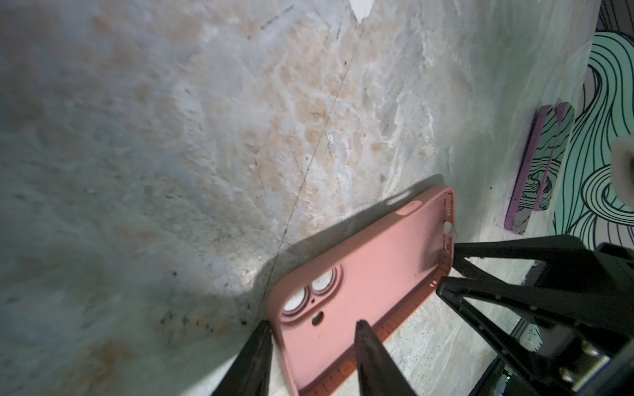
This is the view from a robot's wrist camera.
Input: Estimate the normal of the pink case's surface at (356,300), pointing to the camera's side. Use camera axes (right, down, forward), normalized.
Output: (0.58, 0.18, -0.79)
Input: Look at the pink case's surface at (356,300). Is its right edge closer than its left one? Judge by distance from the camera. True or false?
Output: False
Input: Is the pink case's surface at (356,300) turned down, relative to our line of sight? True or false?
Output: True
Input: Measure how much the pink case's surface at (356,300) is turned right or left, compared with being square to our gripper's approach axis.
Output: Right by 34 deg
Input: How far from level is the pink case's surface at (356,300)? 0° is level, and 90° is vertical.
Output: 1 deg
